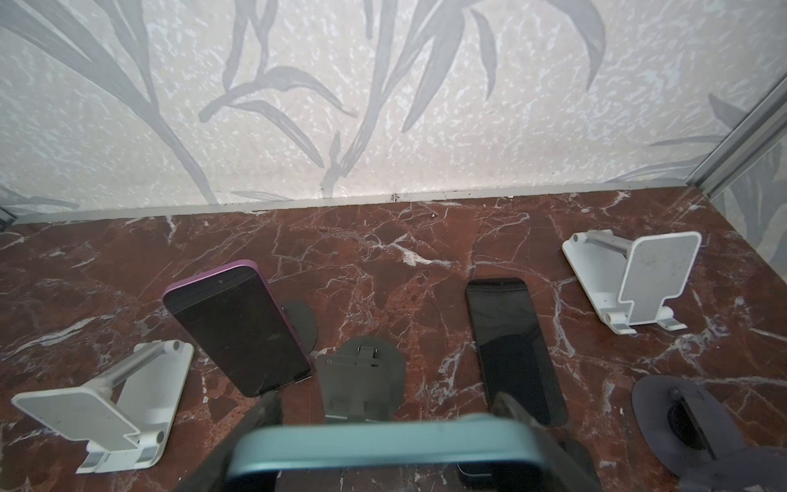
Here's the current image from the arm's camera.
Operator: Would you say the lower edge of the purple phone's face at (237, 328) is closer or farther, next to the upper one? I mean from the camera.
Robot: Farther.
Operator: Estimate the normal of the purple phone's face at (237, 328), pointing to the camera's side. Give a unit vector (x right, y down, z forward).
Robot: [0.34, 0.51, -0.79]
